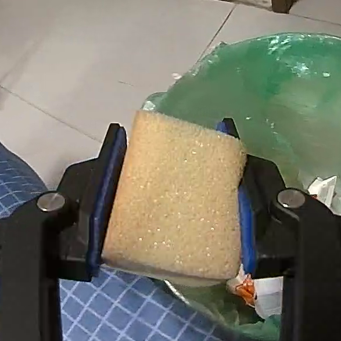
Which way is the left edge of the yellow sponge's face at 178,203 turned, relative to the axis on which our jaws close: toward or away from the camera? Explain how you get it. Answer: Normal (right, down, forward): [0.17, -0.33, -0.93]
Line between the fingertips: [1.00, 0.00, 0.01]
Result: toward
